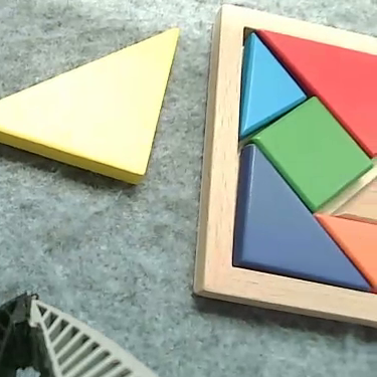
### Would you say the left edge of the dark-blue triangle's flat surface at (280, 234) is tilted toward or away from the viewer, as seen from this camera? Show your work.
Normal (right, down, forward): [0.36, -0.37, -0.86]
Result: toward

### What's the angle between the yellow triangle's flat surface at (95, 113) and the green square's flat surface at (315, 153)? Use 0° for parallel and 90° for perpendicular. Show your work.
Normal (right, down, forward): [0.37, -0.39, -0.85]
Other normal: [0.34, -0.39, -0.85]
Result: 1 degree

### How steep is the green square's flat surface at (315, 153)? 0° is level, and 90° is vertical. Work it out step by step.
Normal (right, down, forward): [0.34, -0.39, -0.85]
Up: [0.37, -0.37, -0.85]
Result: 2 degrees

